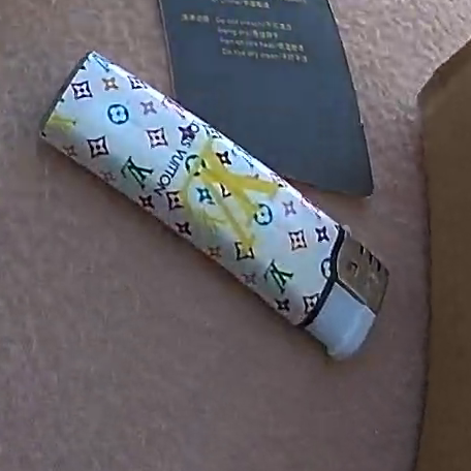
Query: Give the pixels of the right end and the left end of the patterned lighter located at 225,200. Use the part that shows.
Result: 373,327 and 62,89
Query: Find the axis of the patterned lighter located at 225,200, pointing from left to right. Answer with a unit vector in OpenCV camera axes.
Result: [0.80, 0.57, 0.17]
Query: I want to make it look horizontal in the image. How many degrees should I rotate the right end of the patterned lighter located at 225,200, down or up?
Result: Turn it 37 degrees up.
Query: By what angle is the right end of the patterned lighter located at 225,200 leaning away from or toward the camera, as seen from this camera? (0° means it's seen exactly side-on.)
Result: 8 degrees away from the camera.
